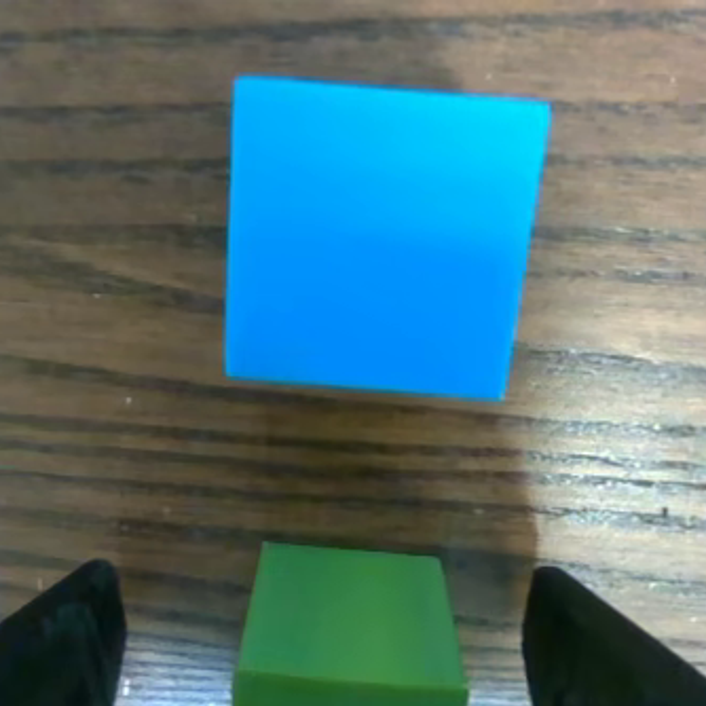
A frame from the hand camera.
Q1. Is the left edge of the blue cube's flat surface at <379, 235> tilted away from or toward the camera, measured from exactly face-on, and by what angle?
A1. Toward the camera by 3 degrees

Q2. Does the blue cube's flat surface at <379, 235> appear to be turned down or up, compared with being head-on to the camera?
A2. Down

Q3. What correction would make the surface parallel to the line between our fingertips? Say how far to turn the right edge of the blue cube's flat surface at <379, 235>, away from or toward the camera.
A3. 0 degrees

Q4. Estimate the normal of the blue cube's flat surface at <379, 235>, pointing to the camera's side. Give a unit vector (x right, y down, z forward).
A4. x=0.02, y=0.31, z=-0.95

